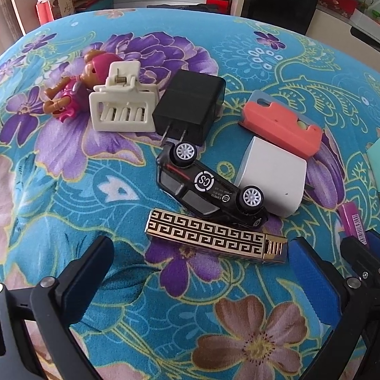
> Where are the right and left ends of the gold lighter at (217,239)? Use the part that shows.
(287,253) and (147,220)
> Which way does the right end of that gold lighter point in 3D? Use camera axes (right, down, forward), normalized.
(0.96, 0.27, 0.01)
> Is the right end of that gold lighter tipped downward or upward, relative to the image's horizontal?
Down
